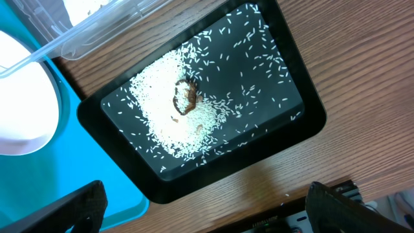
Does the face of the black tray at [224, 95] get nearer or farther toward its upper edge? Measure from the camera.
nearer
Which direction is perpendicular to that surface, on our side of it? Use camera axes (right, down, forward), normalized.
[-0.03, 0.38, -0.92]
